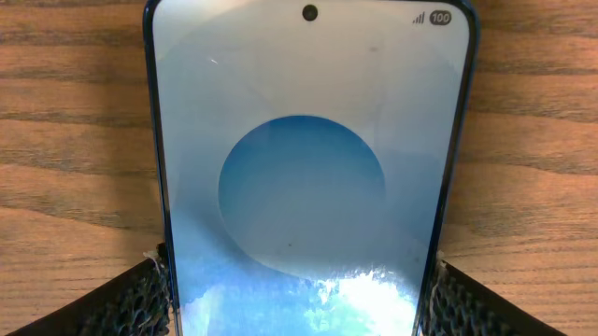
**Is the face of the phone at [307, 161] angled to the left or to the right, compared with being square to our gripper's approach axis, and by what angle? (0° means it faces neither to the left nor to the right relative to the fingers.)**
to the left by 1 degree

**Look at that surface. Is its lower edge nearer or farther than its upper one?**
farther

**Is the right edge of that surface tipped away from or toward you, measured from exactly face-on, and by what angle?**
0 degrees

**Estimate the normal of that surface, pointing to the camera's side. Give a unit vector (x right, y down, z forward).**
(-0.03, 0.33, -0.94)

